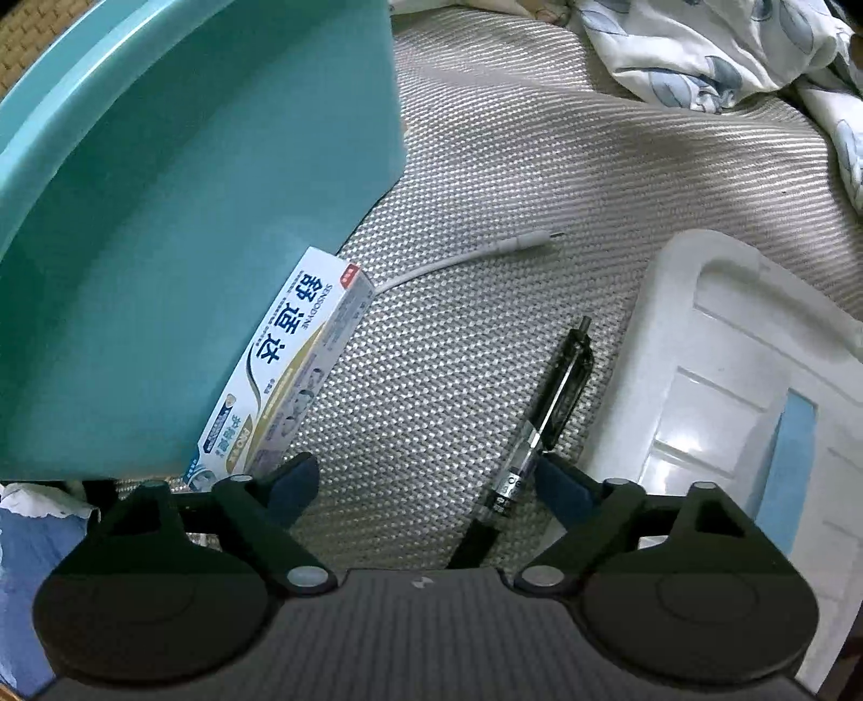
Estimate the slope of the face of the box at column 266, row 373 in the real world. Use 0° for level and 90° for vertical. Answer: 3 deg
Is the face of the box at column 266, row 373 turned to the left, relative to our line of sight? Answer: Yes
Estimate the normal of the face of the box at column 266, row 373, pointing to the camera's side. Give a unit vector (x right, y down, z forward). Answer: [-0.15, -0.25, -0.96]
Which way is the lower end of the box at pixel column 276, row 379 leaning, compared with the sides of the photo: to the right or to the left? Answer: To the left
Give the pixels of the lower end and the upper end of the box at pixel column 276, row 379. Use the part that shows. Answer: column 210, row 500 and column 350, row 262
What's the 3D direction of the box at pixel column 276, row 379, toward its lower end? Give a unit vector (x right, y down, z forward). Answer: [-0.51, 0.84, -0.15]
